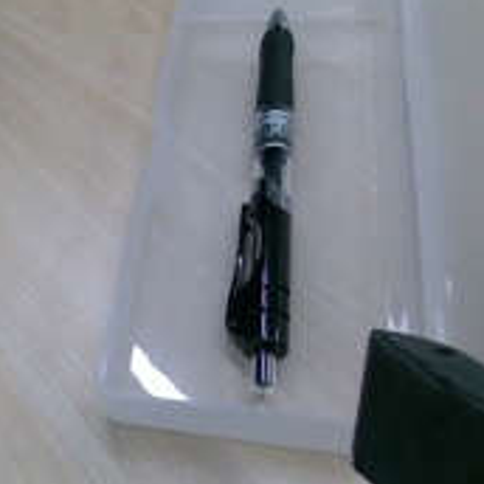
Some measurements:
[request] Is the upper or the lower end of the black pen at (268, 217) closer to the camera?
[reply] Lower.
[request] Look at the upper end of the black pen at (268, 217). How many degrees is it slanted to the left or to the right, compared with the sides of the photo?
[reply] Right by 4°.
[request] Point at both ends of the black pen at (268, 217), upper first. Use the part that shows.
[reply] (281, 9) and (255, 403)
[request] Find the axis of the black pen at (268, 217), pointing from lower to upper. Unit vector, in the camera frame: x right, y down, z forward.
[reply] x=0.06, y=-0.79, z=0.61
